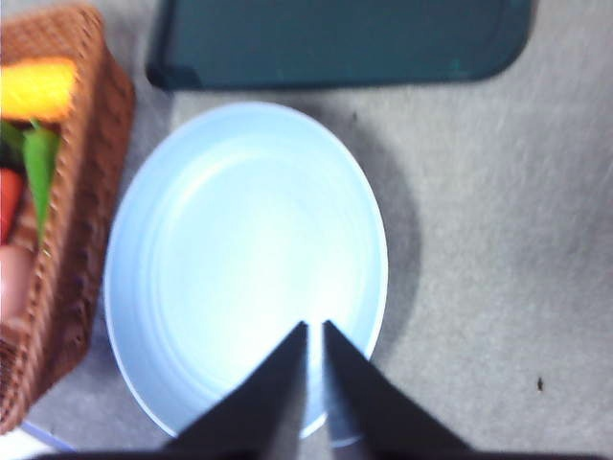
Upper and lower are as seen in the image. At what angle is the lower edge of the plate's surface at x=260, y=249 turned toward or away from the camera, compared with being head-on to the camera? toward by 8°
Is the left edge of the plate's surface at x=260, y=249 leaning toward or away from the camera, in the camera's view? away
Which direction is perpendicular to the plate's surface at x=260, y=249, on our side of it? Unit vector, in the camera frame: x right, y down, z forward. x=-0.47, y=-0.15, z=-0.87
